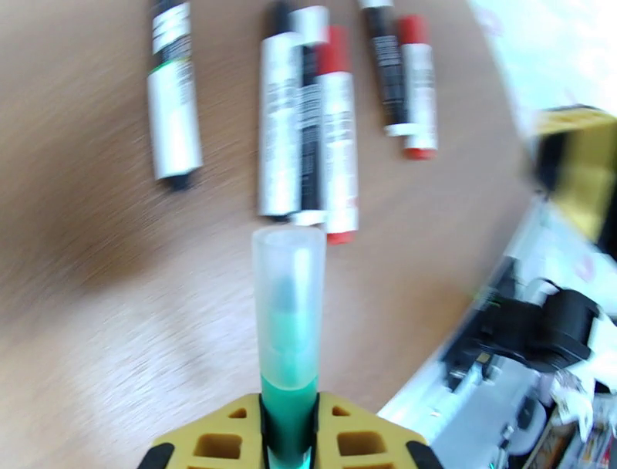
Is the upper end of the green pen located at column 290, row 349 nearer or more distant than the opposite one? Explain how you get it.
Ends: upper column 291, row 226; lower column 288, row 468
Axis, lower to upper (right, down, forward): (0.03, -0.96, -0.29)
Result: Nearer
